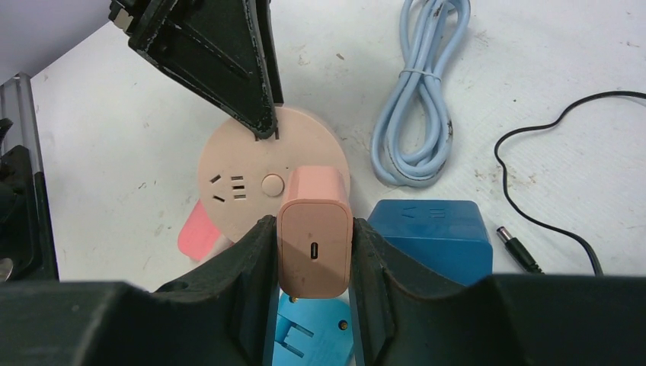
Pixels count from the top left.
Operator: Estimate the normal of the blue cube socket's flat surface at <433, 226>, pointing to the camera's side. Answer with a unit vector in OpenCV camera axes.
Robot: x=-0.09, y=-0.96, z=-0.27
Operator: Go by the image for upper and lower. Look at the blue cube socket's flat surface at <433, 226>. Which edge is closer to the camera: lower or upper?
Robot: Lower
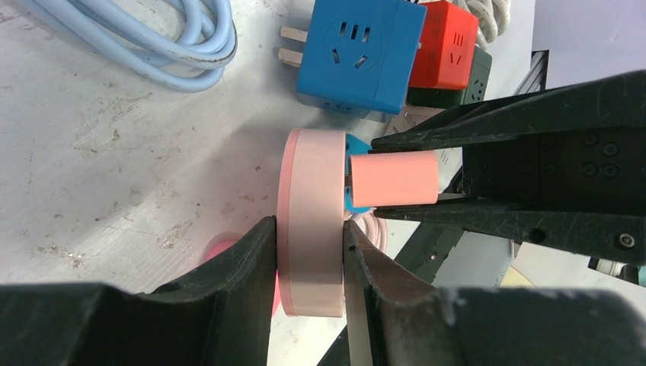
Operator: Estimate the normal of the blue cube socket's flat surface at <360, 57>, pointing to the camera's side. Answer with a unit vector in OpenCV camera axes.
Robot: x=-0.03, y=0.11, z=-0.99
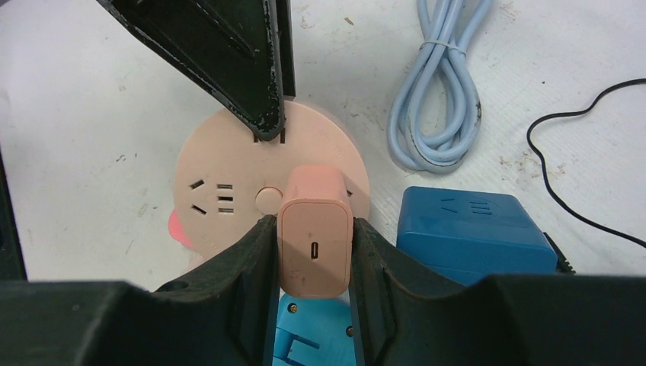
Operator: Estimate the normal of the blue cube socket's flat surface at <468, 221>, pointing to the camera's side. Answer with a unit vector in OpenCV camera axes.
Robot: x=-0.01, y=-0.94, z=-0.35
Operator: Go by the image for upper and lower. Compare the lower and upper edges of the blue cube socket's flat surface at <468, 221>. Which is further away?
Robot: Upper
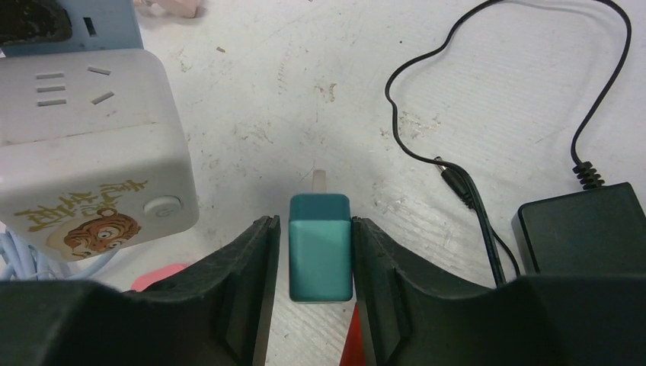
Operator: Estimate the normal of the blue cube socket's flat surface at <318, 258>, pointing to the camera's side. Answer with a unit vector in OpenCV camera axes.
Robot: x=0.15, y=-0.34, z=-0.93
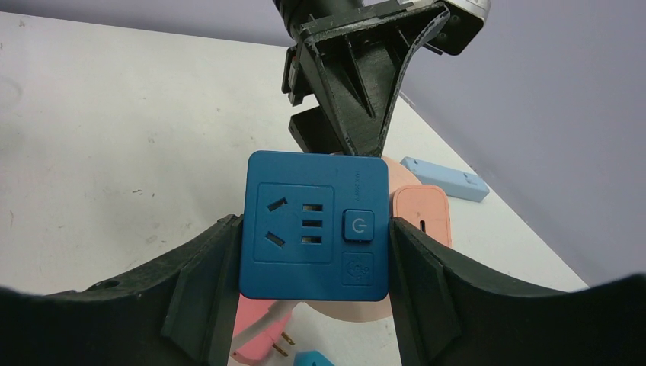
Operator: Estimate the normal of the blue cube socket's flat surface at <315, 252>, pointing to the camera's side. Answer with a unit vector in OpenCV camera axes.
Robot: x=0.10, y=-0.12, z=-0.99
